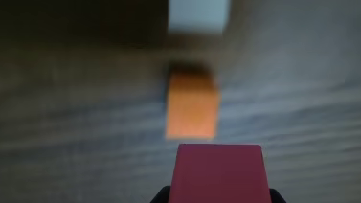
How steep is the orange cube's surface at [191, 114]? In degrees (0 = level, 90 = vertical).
7°

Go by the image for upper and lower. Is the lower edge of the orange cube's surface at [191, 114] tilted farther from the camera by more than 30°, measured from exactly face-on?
nope

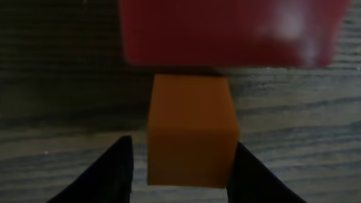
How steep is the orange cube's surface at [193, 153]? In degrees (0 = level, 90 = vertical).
6°

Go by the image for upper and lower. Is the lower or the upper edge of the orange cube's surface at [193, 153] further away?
lower

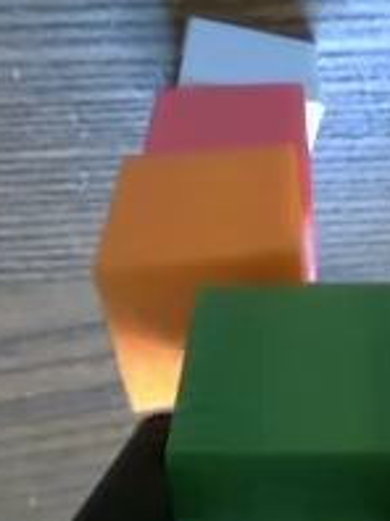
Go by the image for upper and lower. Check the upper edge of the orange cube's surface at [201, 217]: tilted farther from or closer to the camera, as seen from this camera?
farther

